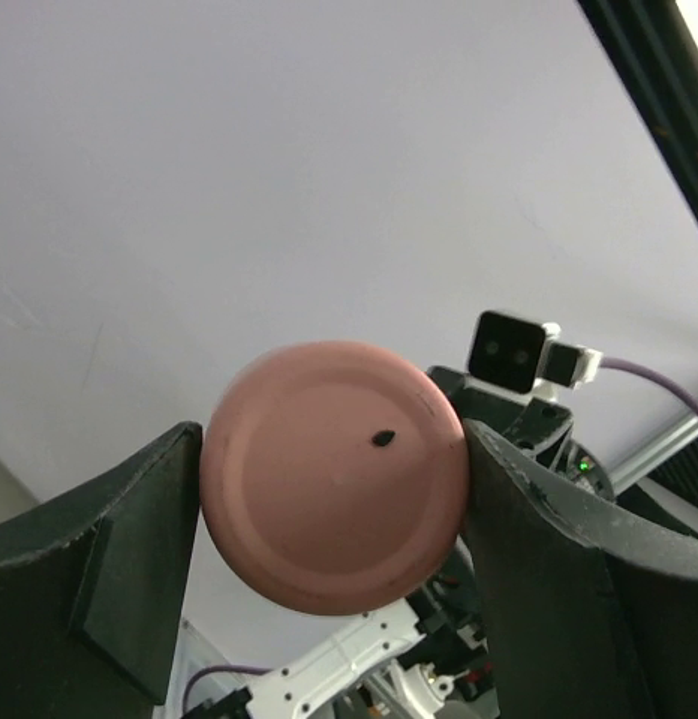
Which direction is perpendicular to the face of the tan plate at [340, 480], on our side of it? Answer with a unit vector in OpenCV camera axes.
[0.05, -0.09, -1.00]
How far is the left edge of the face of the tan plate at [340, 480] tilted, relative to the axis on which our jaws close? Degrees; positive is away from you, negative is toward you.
-2
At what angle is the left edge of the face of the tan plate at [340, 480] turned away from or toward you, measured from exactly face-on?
toward by 2°
